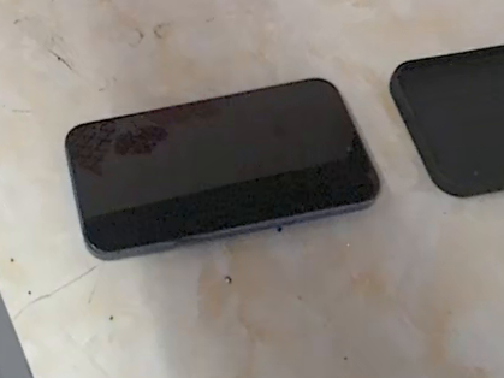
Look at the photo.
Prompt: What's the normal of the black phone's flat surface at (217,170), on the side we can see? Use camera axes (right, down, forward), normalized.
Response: x=0.14, y=-0.49, z=-0.86

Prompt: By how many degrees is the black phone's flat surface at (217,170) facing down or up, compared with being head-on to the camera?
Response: 30 deg up.

